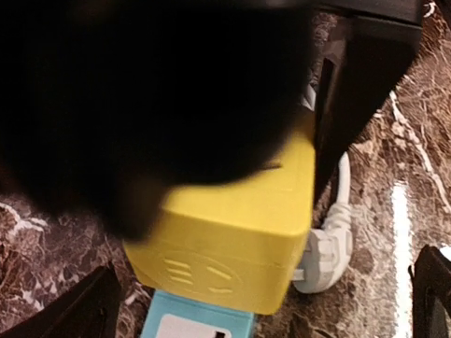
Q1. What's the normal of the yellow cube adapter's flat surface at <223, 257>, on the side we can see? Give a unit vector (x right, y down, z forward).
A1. (-0.24, 0.68, -0.69)

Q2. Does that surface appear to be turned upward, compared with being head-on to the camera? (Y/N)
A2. N

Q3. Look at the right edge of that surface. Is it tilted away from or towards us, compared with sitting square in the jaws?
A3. towards us

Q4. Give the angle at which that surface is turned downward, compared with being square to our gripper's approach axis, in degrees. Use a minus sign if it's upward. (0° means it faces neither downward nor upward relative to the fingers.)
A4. 11

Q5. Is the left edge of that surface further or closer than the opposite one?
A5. further

